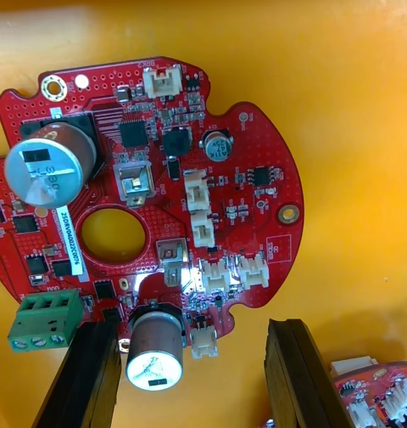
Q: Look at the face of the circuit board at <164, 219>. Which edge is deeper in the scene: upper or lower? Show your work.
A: Normal (right, down, forward): x=0.10, y=0.53, z=-0.84
Result: The lower edge
